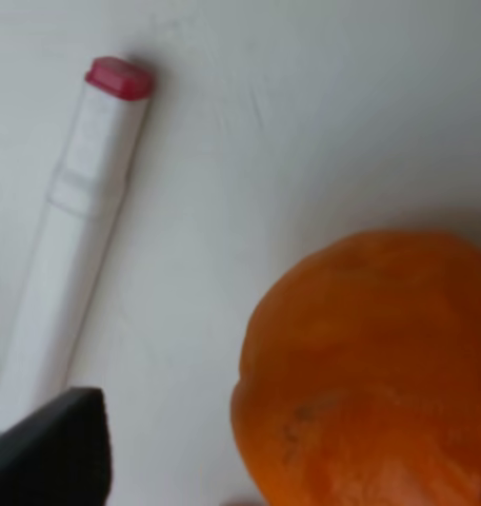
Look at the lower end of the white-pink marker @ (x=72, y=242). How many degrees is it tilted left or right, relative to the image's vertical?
17° left
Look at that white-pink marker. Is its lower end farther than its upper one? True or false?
True
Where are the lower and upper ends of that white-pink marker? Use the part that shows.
(x=15, y=432) and (x=125, y=61)
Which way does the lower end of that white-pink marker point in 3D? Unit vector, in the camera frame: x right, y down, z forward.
(-0.34, 0.84, 0.42)
